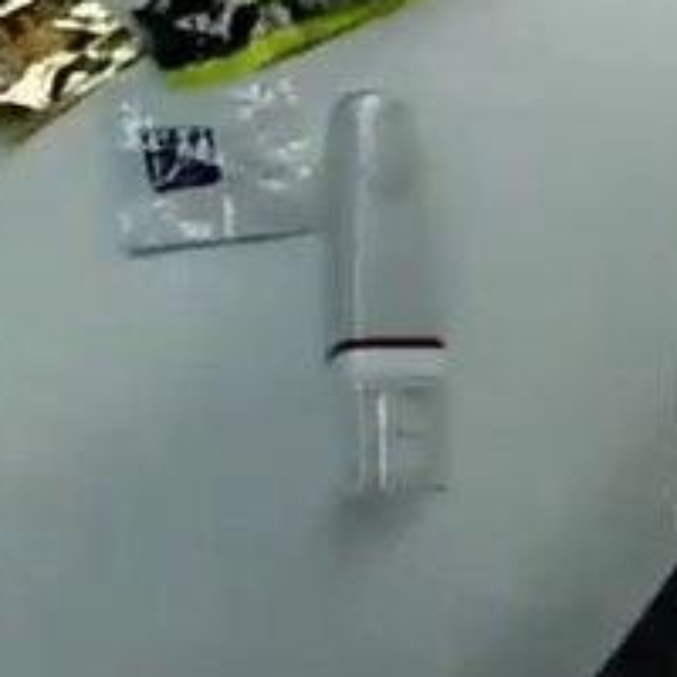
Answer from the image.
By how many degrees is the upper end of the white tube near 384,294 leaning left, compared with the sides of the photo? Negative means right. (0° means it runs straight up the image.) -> 5
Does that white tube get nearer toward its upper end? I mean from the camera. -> nope
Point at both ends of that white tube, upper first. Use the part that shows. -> 363,91 and 401,493
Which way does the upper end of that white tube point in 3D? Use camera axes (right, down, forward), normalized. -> [-0.06, -0.96, 0.26]
